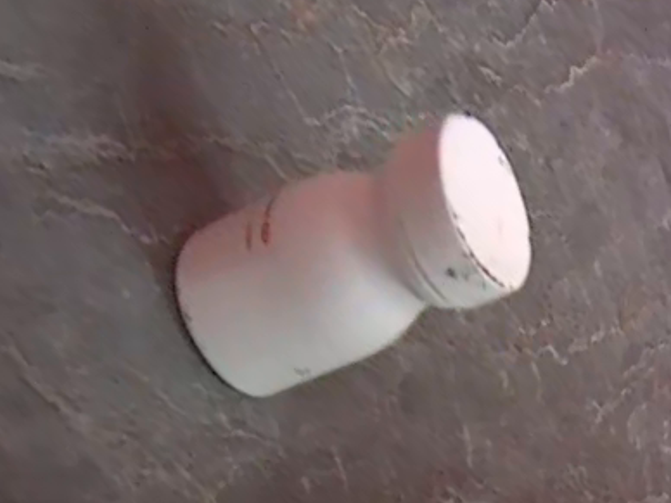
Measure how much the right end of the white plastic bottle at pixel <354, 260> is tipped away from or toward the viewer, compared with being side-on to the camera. 32° toward
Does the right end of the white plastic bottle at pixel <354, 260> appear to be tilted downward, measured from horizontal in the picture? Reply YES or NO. NO
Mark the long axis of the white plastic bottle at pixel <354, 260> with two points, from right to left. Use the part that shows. <517, 182> and <191, 337>
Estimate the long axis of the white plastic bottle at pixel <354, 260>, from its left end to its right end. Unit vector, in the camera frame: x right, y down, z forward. x=0.77, y=-0.35, z=-0.53
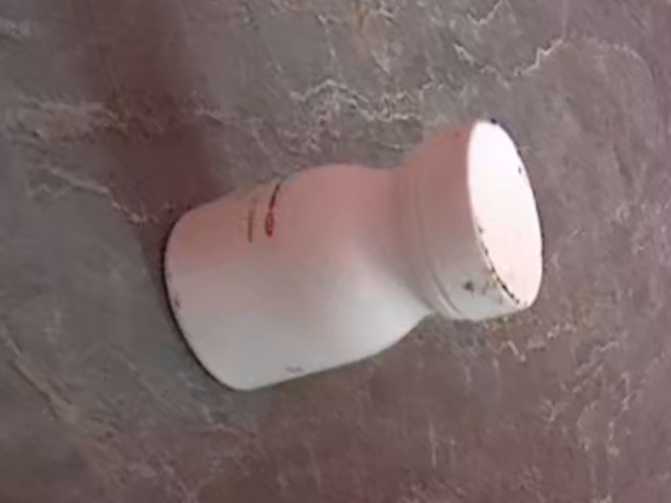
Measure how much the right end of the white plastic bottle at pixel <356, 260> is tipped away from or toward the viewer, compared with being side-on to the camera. 29° toward
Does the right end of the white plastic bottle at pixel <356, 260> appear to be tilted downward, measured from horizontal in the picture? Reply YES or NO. NO
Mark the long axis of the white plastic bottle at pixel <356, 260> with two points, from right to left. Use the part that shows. <535, 204> and <176, 316>
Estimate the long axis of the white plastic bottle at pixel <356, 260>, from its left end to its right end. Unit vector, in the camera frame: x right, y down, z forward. x=0.84, y=-0.26, z=-0.48
